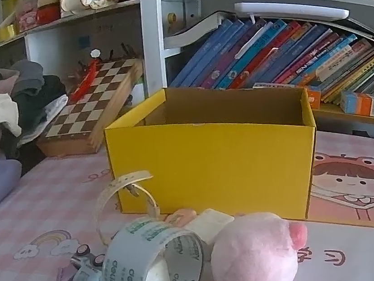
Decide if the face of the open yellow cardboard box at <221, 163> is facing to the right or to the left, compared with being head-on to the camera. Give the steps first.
Normal (right, down, forward): x=-0.25, y=0.37, z=-0.89
Result: Left.
